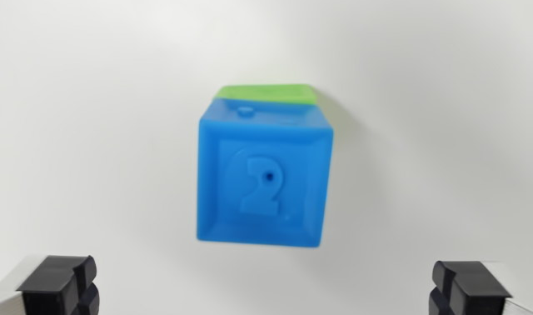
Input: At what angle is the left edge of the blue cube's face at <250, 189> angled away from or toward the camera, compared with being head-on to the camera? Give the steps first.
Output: Normal (right, down, forward): (0.03, 0.25, -0.97)
Result: 0°.
